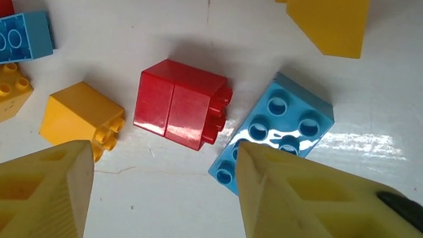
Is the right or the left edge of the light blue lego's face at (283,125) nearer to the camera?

Right.

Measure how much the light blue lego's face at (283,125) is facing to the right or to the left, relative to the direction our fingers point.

30 degrees left.

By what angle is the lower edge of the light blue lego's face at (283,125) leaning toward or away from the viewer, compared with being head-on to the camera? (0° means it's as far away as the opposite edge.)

20 degrees away.

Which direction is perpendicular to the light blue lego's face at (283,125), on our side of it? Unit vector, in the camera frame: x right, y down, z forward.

(-0.35, 0.32, -0.88)

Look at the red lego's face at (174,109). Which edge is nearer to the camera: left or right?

Right.

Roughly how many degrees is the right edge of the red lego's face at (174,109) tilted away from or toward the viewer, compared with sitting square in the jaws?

25 degrees toward.

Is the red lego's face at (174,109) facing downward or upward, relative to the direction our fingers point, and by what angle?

17 degrees up.

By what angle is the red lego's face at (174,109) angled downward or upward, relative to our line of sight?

21 degrees down.

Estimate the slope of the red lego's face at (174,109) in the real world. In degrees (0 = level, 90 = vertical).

1 degree.

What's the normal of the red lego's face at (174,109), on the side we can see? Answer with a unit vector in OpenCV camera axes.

(-0.30, 0.36, -0.89)

